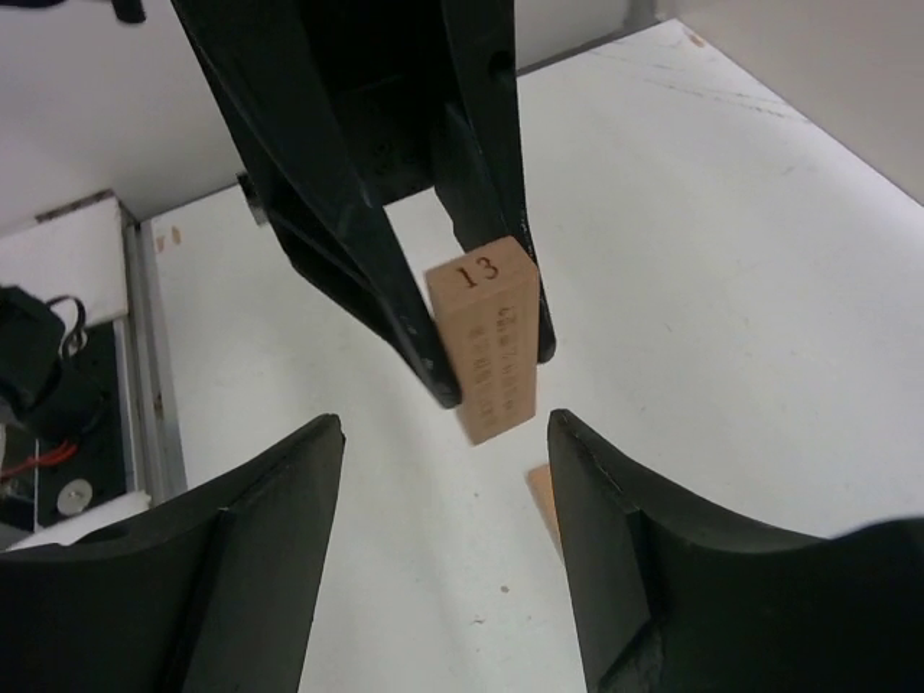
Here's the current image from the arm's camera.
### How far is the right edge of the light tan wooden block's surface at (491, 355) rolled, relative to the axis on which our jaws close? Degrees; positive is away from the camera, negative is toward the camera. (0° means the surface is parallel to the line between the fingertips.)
17

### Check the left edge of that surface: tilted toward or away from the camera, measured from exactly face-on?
toward

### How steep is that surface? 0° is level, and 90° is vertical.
84 degrees

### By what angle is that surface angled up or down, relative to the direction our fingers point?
up by 1 degree

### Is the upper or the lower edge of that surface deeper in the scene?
lower

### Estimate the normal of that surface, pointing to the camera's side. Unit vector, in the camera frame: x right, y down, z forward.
[0.29, 0.72, -0.64]

